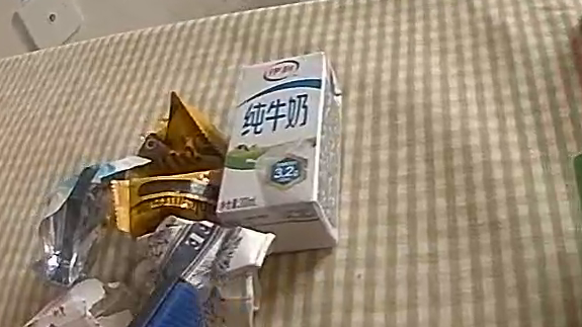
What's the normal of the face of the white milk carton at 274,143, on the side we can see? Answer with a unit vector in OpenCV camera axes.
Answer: (-0.31, -0.63, -0.71)
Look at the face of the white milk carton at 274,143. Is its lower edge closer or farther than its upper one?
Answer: Closer
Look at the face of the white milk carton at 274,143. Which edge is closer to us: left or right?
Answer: The right edge
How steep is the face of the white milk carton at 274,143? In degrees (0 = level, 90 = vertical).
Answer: 2 degrees
